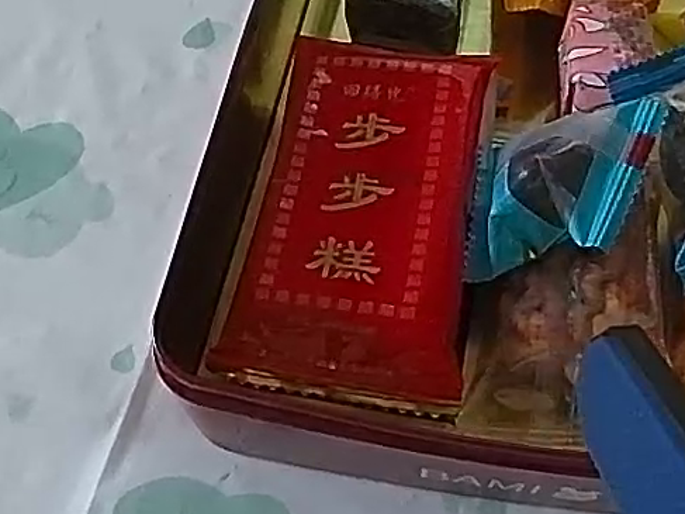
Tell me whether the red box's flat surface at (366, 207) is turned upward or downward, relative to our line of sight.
Upward.
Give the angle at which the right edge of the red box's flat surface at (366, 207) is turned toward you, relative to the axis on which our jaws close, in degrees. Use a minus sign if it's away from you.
10
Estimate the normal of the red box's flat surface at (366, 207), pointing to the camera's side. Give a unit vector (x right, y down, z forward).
(-0.08, -0.47, -0.88)
